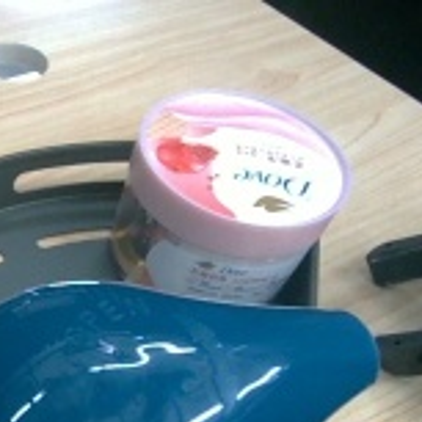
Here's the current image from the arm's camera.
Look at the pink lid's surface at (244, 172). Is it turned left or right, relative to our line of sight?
right

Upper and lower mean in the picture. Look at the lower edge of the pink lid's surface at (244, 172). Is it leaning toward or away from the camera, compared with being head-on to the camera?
toward

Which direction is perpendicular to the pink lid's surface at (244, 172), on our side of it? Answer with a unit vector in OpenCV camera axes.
x=0.31, y=-0.70, z=-0.64

